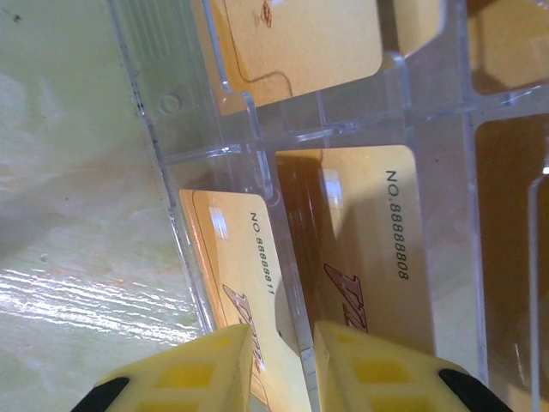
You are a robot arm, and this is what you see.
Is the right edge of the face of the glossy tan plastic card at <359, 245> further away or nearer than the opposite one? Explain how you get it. Normal (right, down, forward): [-0.80, 0.29, -0.52]
Result: nearer
